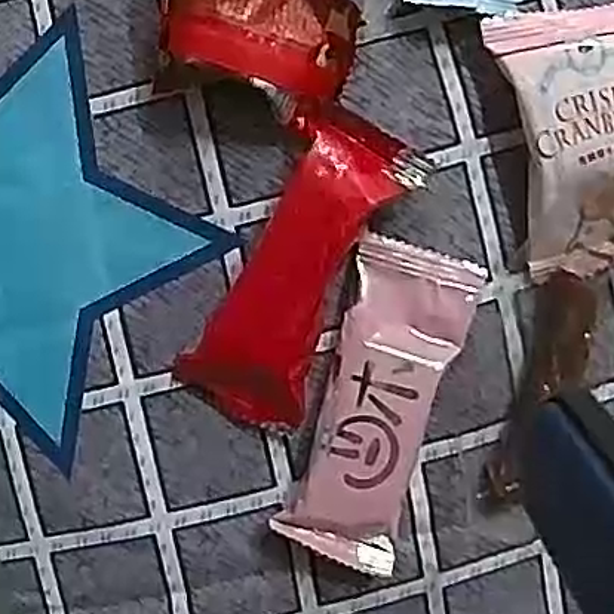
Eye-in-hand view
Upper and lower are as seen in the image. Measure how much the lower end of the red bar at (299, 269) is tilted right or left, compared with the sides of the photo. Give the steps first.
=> Ends: lower (222, 417); upper (372, 119)
Result: 27° left
